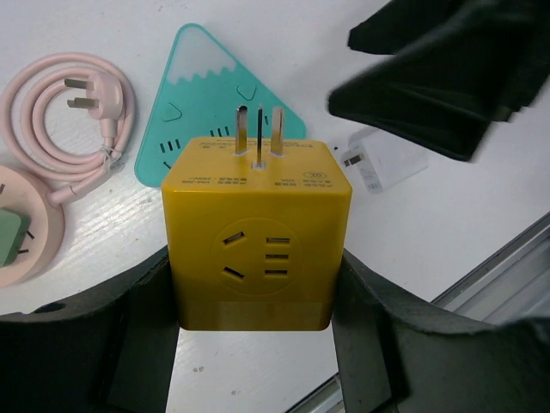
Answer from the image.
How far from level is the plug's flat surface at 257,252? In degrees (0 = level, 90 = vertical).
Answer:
30 deg
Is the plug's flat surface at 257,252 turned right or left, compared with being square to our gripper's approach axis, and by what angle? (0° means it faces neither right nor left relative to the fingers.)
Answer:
right by 3 deg
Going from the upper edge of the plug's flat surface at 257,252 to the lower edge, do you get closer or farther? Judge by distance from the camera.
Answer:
farther
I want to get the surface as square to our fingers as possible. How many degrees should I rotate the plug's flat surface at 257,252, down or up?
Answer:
turn it down by 23 deg
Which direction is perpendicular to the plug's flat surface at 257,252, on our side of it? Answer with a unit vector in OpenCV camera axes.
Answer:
(0.04, 0.46, -0.89)
